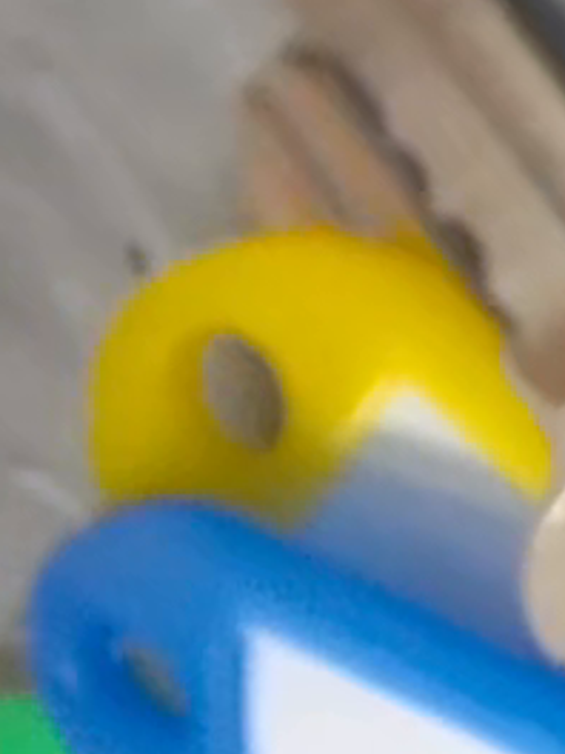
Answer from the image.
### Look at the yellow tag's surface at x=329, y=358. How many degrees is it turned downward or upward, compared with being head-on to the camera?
10° downward.

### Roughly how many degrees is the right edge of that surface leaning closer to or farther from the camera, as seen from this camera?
53° closer to the camera.

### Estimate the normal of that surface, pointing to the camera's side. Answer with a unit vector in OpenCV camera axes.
x=-0.80, y=0.11, z=-0.58

